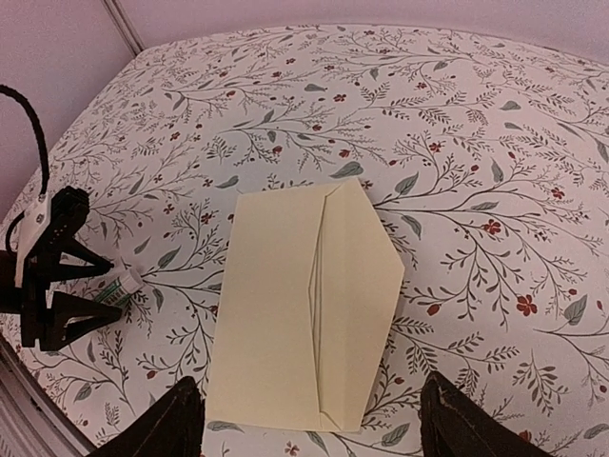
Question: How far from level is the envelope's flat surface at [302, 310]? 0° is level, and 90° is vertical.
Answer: 0°

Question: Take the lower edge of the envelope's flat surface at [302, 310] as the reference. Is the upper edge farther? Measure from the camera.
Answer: yes

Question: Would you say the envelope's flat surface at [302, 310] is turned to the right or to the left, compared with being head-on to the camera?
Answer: left

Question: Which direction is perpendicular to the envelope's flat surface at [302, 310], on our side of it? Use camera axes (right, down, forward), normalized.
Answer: [-0.22, -0.51, -0.83]

